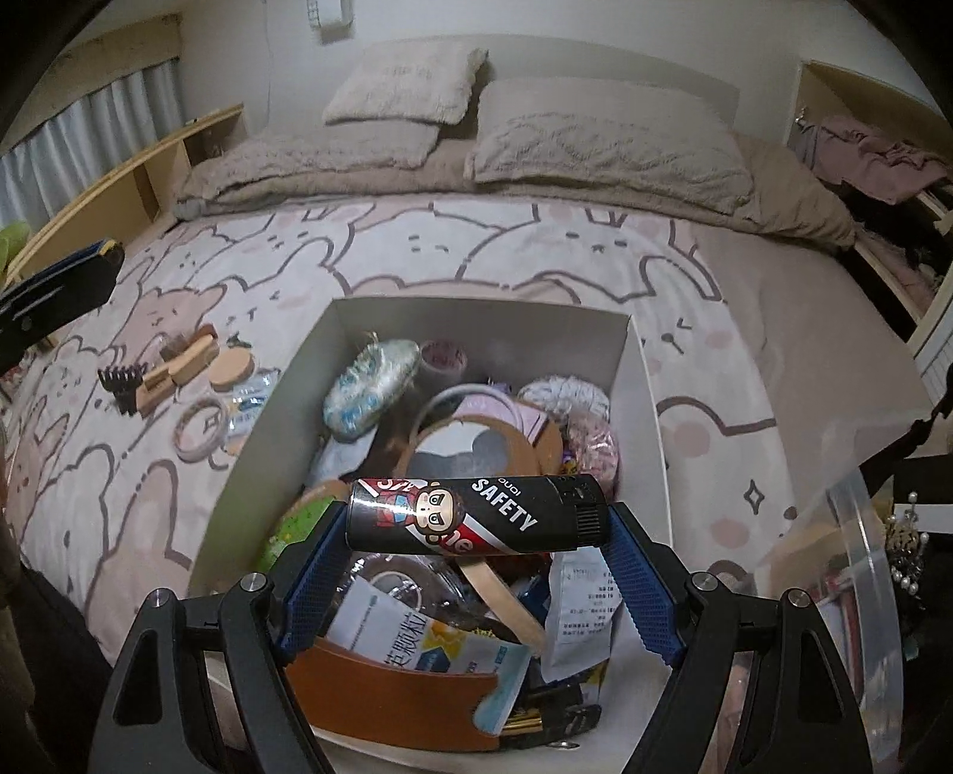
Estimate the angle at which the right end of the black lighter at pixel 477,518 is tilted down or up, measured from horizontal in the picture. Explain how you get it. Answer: Ends: right 608,506; left 346,520
Result: 3° up.
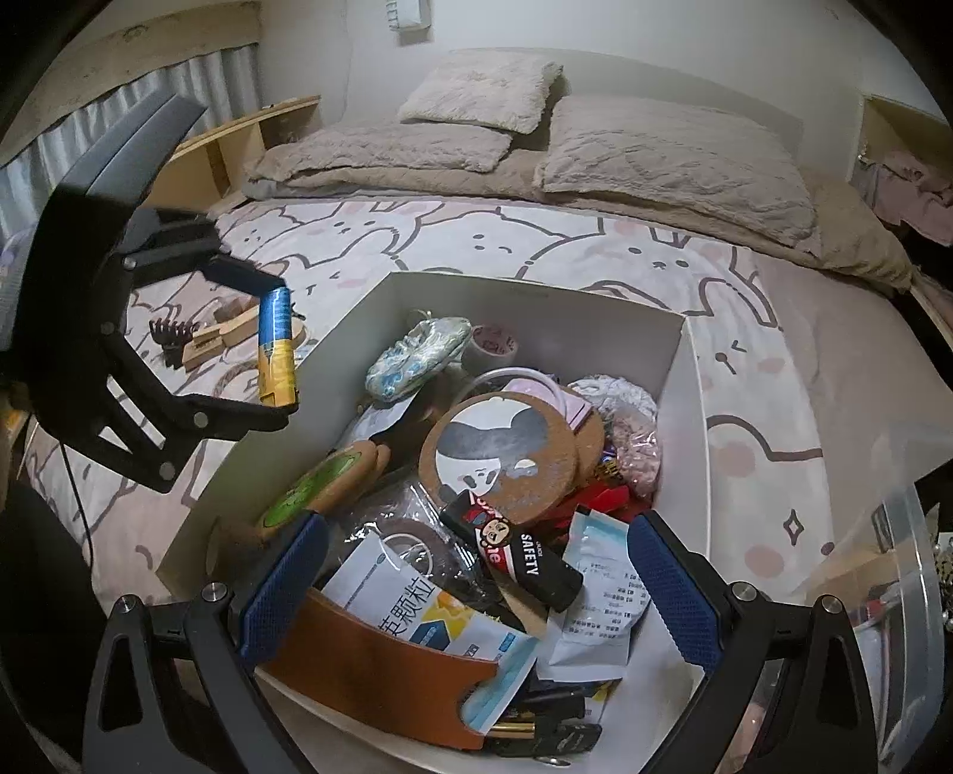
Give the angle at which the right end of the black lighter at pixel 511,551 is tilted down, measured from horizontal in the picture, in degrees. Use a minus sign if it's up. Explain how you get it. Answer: Ends: right 574,599; left 450,500
Result: 39
